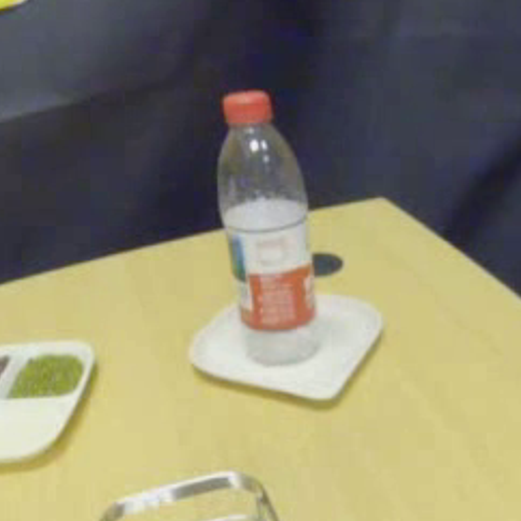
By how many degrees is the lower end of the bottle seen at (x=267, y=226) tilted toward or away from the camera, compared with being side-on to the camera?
away by 13°
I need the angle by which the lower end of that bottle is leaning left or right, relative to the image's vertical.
right by 8°
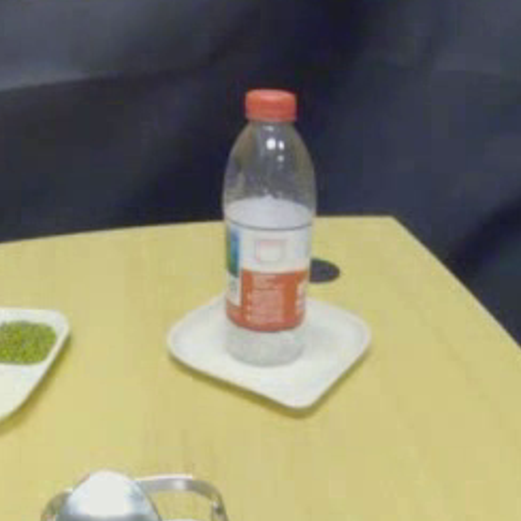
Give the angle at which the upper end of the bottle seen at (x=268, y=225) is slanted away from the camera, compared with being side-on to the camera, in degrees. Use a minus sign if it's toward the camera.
-14
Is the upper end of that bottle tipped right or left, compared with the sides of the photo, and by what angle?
right by 1°
